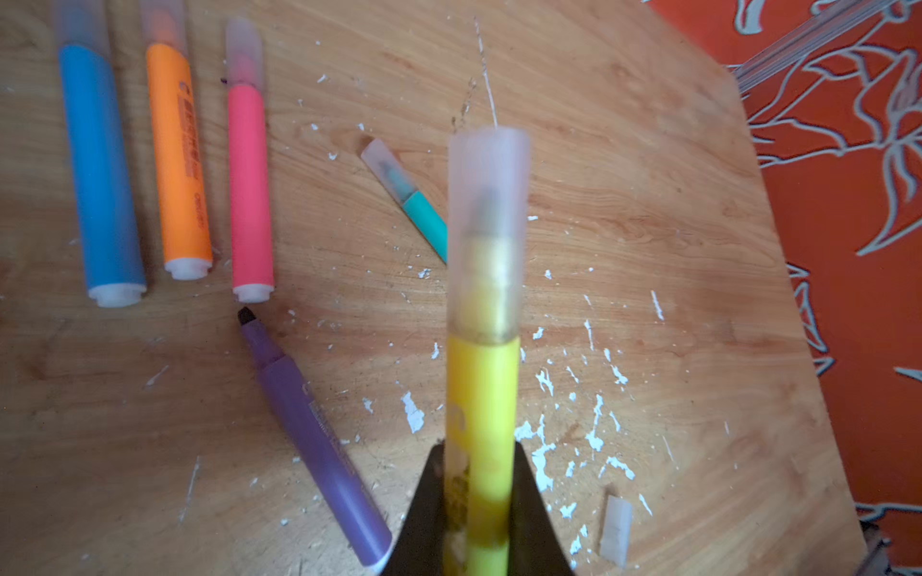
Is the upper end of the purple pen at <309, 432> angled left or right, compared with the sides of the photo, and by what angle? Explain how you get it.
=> Ends: upper <240, 309>; lower <384, 566>
Result: Left by 29°
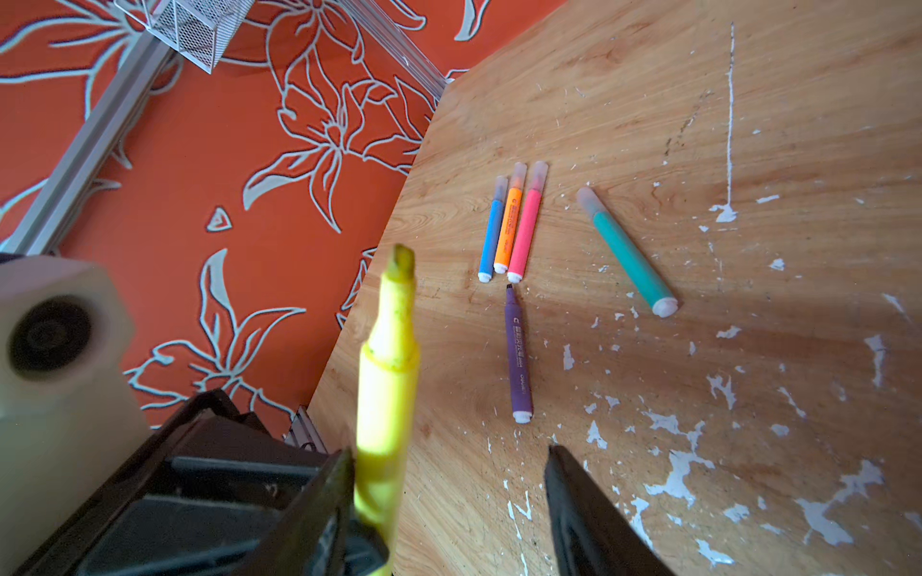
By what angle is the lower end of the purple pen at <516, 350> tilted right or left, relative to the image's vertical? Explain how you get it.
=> Ends: lower <523, 423>; upper <511, 283>
Result: Right by 5°
